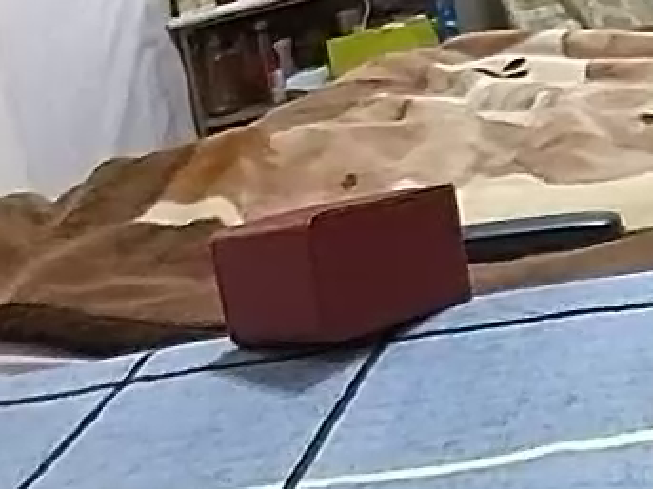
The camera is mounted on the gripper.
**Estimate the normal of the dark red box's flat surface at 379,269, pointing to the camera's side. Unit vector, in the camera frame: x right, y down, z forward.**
(0.55, -0.06, -0.83)

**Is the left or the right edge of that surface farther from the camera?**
right

